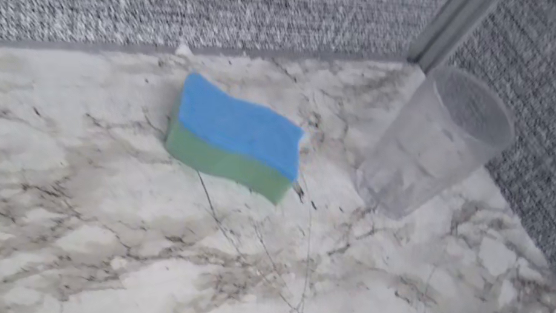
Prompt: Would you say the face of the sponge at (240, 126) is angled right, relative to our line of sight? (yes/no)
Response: yes

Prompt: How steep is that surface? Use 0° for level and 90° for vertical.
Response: 4°

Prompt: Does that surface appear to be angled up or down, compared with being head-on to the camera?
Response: up

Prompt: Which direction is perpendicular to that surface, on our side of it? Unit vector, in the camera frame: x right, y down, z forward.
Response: (0.50, -0.64, -0.59)

